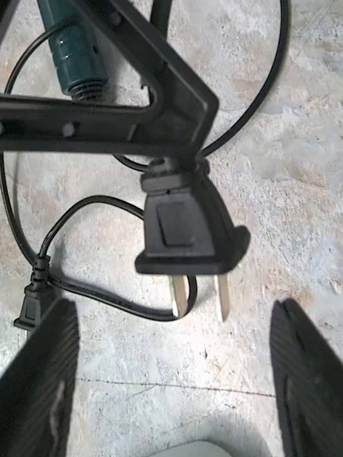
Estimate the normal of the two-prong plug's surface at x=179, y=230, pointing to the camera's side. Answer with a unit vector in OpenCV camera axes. [-0.41, 0.27, -0.87]
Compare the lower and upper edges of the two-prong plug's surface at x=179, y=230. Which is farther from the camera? lower
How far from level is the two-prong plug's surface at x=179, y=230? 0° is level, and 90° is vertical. 12°
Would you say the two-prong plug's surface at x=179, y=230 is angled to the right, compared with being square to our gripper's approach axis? no
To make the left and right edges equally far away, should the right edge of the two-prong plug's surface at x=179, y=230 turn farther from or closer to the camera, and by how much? turn it farther from the camera by 24°
